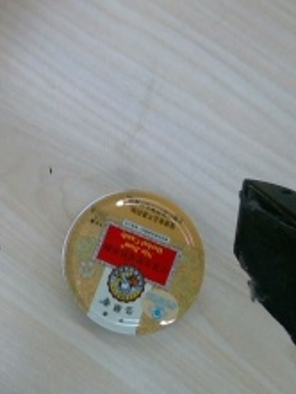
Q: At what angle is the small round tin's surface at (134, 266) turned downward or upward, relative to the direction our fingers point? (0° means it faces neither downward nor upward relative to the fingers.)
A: 26 degrees up.
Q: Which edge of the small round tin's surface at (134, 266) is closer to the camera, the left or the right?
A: Left.
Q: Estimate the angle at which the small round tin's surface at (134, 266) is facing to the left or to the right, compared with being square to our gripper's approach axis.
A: 3 degrees right.
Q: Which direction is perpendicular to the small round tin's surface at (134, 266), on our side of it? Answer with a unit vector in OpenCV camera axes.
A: [0.22, -0.09, -0.97]
